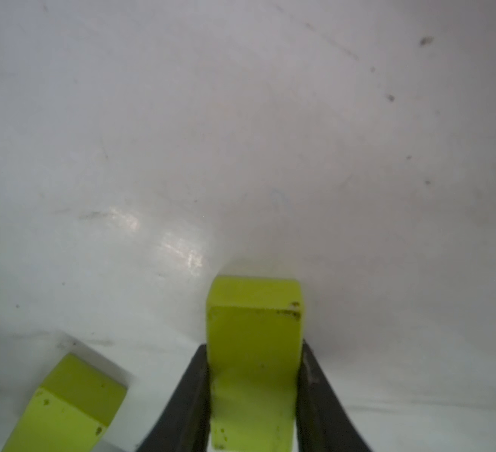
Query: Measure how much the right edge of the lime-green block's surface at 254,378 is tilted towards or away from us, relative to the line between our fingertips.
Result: 6° towards us
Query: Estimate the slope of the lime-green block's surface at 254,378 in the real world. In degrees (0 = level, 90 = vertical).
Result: 2°
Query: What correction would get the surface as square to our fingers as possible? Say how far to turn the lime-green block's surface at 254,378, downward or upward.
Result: turn it 10° downward
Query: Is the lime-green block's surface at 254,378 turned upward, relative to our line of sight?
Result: nope
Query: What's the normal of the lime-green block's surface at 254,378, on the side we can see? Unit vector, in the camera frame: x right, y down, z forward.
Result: x=-0.10, y=0.33, z=-0.94
